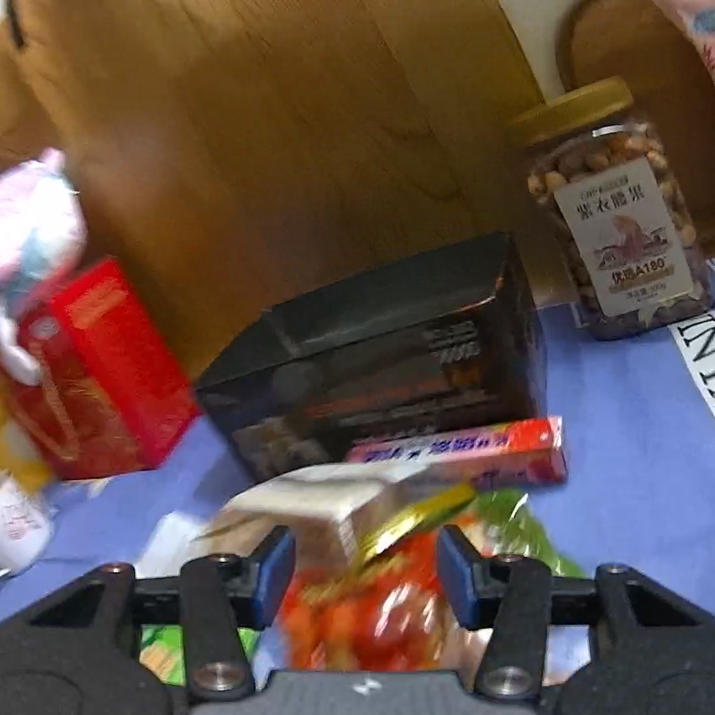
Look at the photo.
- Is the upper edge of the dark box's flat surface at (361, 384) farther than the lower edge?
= no
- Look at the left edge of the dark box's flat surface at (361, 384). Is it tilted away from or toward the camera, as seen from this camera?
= away
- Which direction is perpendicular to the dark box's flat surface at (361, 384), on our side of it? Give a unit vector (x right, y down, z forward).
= (-0.32, 0.48, -0.82)
